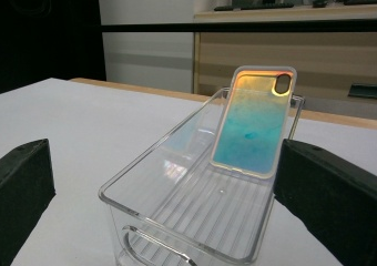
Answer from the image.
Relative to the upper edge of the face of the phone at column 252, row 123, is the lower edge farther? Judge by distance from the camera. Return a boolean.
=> false
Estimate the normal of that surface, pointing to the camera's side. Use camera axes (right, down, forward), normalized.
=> x=-0.24, y=-0.37, z=-0.90
